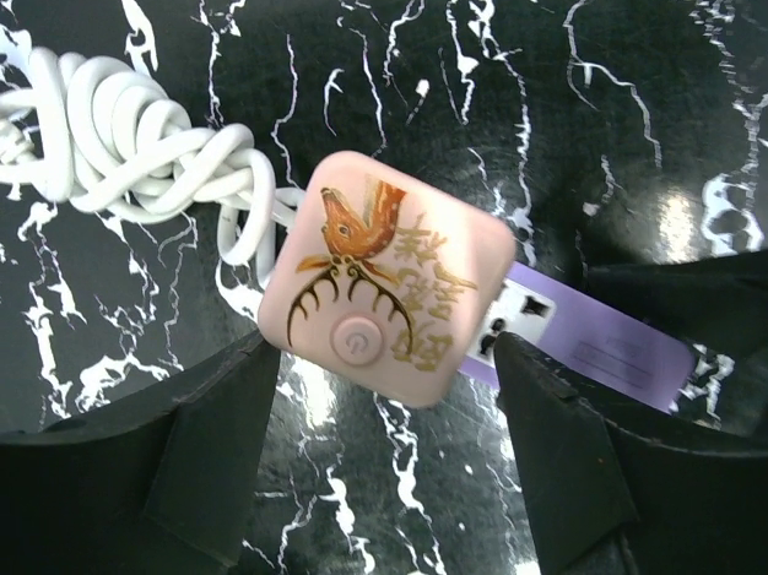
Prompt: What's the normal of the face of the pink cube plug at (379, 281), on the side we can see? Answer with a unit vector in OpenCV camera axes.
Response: x=-0.02, y=0.12, z=-0.99

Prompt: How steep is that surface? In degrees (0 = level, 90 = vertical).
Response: 1 degree

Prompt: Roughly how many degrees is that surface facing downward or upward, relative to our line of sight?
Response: 6 degrees downward

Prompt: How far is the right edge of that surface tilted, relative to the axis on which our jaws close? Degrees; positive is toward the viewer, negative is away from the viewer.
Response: 0

